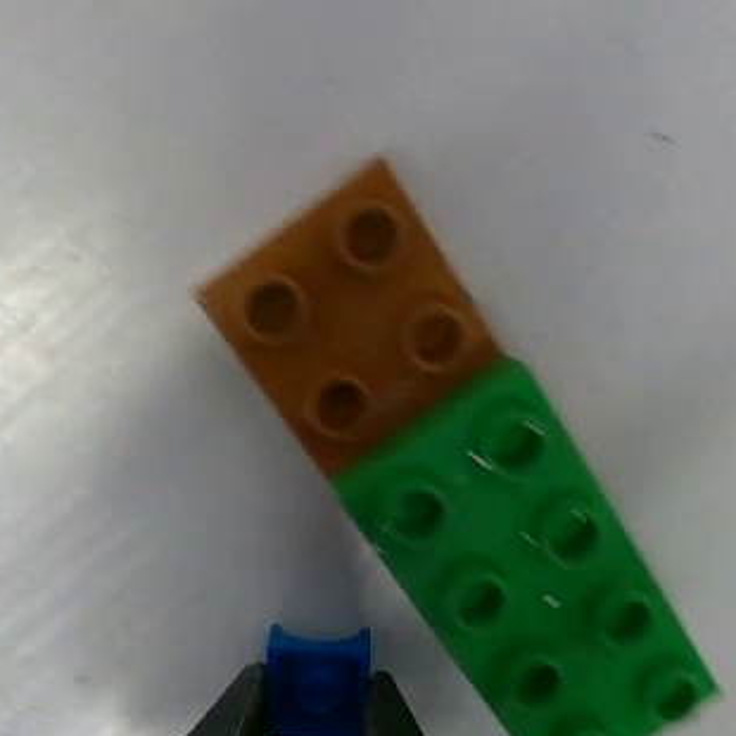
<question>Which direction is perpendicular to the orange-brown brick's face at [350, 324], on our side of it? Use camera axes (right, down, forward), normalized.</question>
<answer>[0.07, 0.03, -1.00]</answer>
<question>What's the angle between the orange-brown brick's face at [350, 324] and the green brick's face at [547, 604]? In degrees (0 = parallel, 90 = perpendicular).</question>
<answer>6 degrees</answer>
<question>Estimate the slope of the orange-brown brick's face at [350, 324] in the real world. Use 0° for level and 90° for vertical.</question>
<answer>8 degrees</answer>
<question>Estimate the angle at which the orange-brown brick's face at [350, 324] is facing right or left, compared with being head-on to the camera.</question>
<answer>right by 3 degrees</answer>
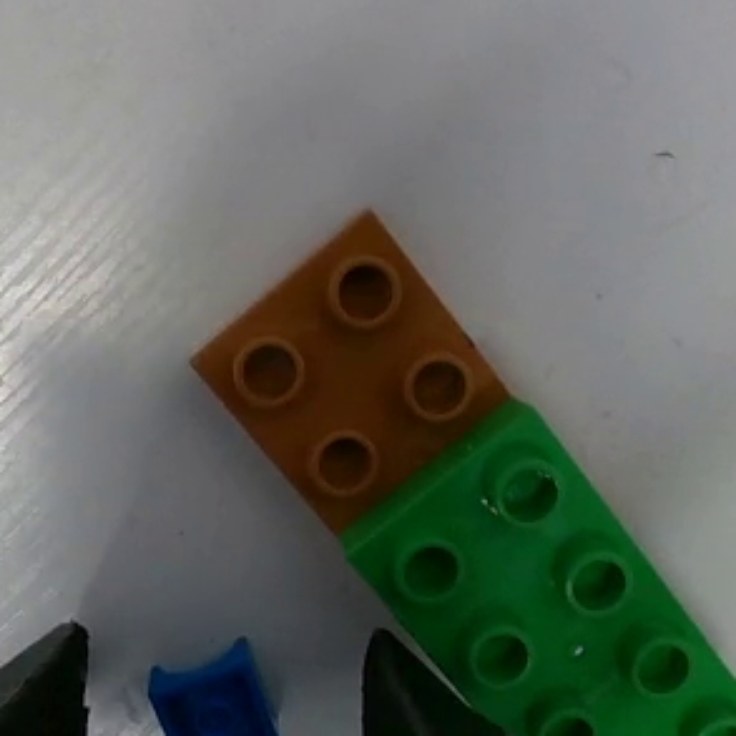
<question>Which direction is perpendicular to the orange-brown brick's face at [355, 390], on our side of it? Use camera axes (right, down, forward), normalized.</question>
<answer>[0.06, 0.02, -1.00]</answer>
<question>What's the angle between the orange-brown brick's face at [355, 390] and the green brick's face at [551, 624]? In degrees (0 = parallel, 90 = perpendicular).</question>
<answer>6 degrees</answer>
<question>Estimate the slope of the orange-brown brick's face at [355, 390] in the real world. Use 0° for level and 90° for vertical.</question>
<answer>8 degrees</answer>
